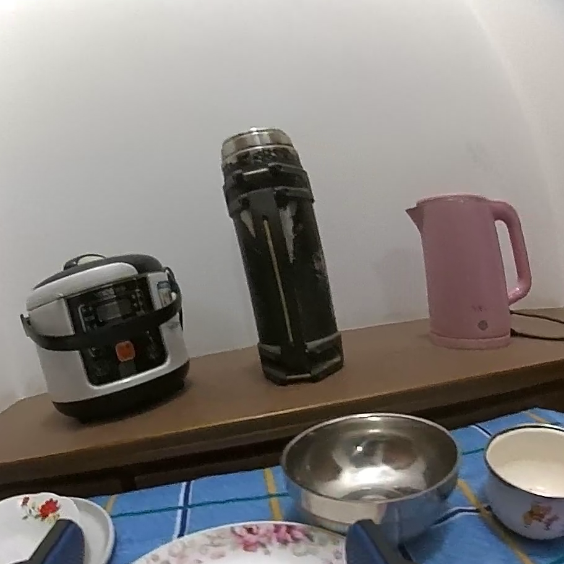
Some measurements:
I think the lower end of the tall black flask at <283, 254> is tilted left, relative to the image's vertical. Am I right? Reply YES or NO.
NO

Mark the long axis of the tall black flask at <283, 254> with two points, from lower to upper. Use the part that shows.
<310, 382> and <246, 129>

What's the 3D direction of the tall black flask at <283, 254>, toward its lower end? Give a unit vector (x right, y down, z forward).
(0.22, 0.98, 0.01)

